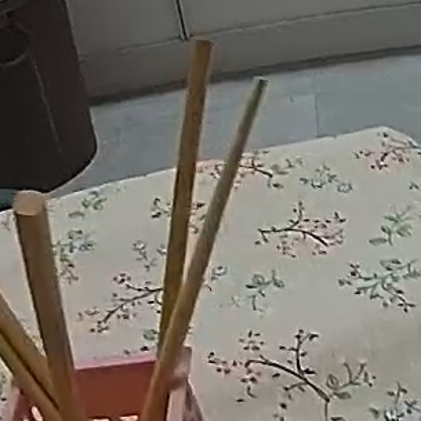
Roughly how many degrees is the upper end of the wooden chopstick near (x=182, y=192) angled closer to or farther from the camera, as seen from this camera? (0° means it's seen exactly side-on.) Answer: Closer by 3 deg
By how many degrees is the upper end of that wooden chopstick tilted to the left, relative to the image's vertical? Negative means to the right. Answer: -7
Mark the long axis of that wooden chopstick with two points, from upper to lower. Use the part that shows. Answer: (x=204, y=38) and (x=165, y=347)
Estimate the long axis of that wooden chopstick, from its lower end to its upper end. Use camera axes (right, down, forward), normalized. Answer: [0.12, -0.99, -0.07]
